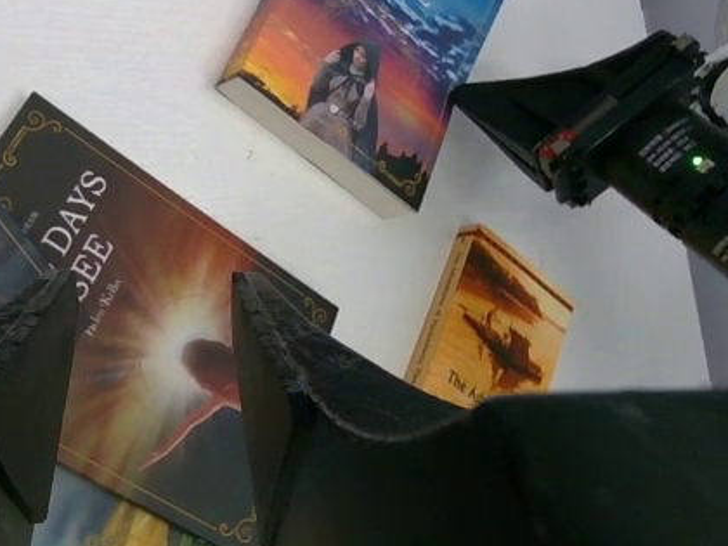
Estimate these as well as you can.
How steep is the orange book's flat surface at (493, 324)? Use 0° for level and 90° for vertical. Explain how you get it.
Normal (right, down, forward): x=0.67, y=-0.06, z=-0.74
Up: x=0.67, y=-0.06, z=-0.74
Result: 0°
